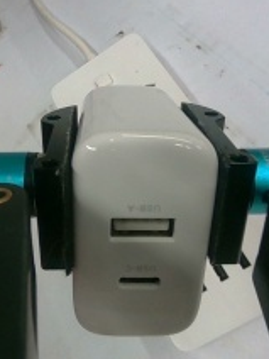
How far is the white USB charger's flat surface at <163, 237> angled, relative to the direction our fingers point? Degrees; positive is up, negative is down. -2
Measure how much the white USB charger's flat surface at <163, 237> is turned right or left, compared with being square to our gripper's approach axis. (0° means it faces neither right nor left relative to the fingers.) Left by 1 degree
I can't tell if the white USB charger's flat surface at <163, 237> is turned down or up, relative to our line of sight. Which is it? Down
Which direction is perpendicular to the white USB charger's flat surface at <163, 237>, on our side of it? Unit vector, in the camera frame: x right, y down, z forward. (0.07, 0.39, -0.92)
